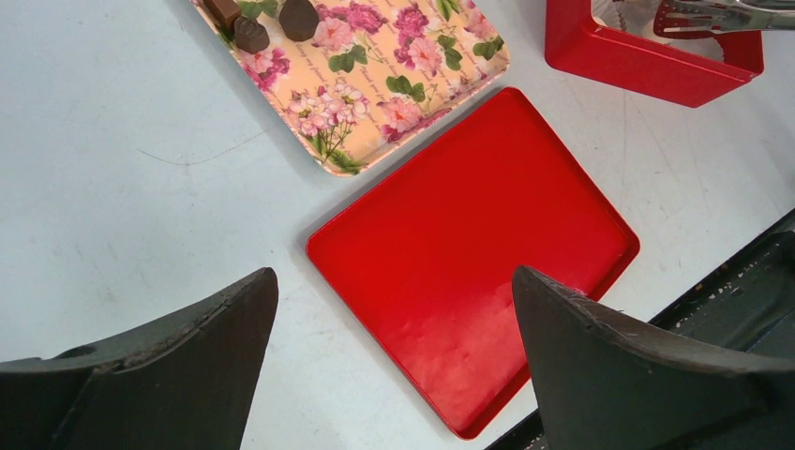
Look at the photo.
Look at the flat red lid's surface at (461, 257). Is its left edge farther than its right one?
No
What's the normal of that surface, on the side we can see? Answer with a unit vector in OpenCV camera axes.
[0.24, -0.18, -0.95]
